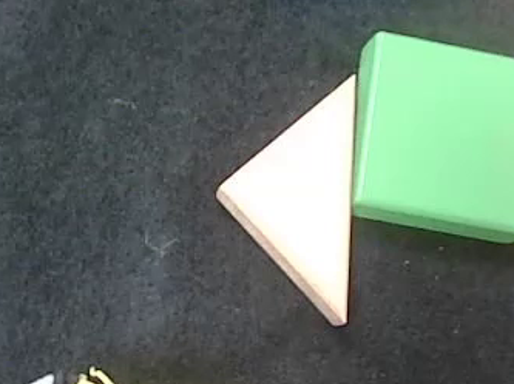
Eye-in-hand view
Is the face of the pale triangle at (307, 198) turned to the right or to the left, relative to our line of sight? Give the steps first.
Normal (right, down, forward): [0.23, -0.21, -0.95]
Result: To the right.
